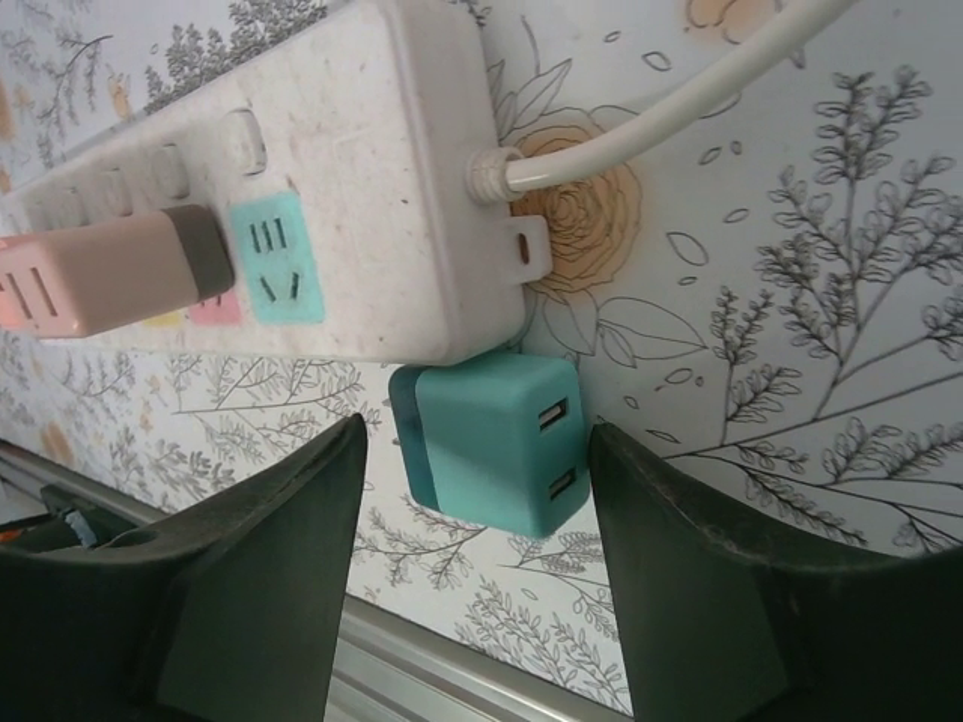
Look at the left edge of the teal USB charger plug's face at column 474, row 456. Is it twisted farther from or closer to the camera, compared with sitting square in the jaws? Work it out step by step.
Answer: Normal (right, down, forward): x=-0.59, y=0.30, z=-0.75
Line between the fingertips: x=1.00, y=0.00, z=-0.01
Result: farther
